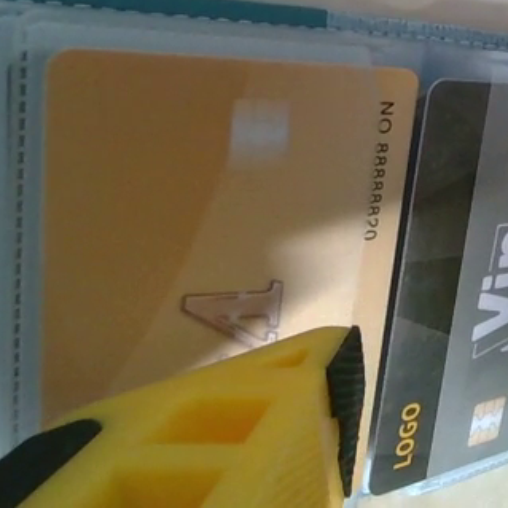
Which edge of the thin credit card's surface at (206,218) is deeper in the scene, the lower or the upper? The lower edge
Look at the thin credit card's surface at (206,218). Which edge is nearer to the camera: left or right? The left edge
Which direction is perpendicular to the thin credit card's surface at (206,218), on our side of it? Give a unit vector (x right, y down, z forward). (0.33, 0.46, -0.83)
